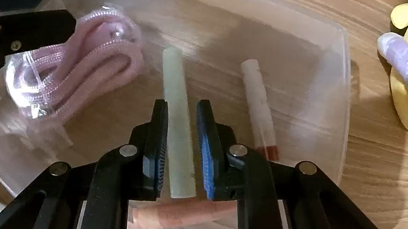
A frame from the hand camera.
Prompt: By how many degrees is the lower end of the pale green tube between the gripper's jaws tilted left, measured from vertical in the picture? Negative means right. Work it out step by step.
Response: Ends: lower column 185, row 198; upper column 172, row 46
Result: -5

